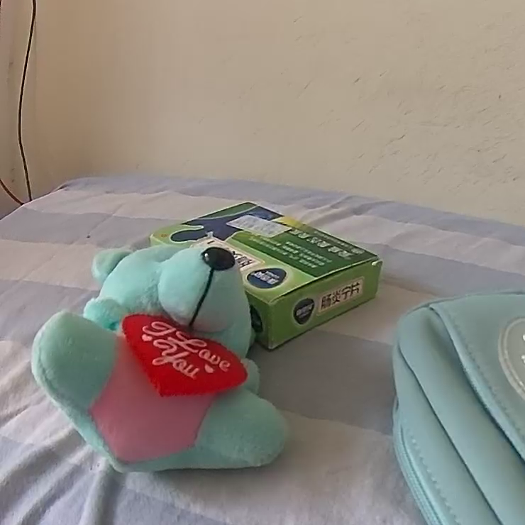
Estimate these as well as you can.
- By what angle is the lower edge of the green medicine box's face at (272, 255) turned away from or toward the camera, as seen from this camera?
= 66 deg toward the camera
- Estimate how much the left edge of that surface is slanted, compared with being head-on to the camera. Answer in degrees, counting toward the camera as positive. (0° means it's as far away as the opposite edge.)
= 0
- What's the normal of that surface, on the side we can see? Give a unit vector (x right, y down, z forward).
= [-0.02, -0.91, -0.41]
